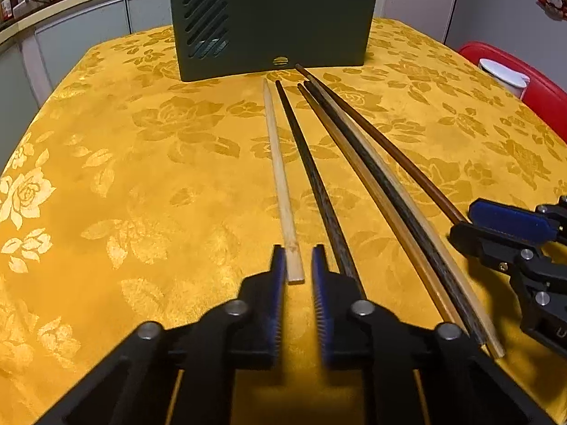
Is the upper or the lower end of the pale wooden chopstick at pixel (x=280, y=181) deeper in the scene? upper
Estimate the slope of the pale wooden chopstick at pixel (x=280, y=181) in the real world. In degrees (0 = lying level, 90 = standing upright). 1 deg
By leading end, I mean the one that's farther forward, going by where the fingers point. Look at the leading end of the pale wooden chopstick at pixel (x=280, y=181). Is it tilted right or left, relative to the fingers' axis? left
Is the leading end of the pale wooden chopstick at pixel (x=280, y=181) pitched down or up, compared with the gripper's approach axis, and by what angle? 31 deg up
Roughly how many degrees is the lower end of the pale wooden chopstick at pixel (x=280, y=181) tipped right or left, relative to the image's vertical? 9 deg right
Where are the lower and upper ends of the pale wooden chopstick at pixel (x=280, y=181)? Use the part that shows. (x=297, y=283) and (x=265, y=80)
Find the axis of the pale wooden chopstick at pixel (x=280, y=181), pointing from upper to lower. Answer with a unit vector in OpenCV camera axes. [0.12, 0.78, -0.61]
